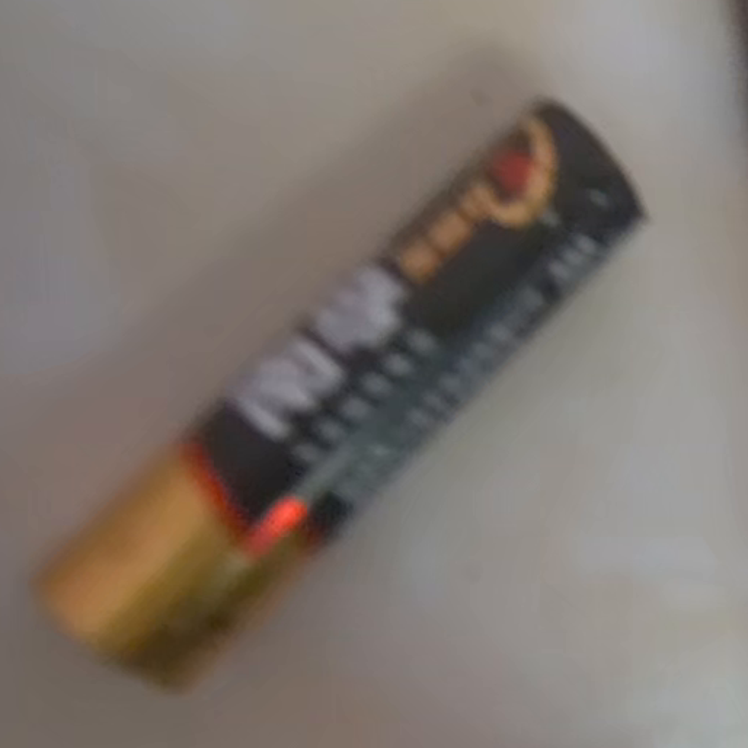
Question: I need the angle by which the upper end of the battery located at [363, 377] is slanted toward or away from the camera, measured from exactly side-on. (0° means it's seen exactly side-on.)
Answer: 2 deg away from the camera

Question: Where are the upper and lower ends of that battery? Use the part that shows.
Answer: [600, 141] and [93, 649]

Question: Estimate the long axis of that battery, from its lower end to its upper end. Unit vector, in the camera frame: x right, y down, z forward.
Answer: (0.69, -0.72, 0.04)

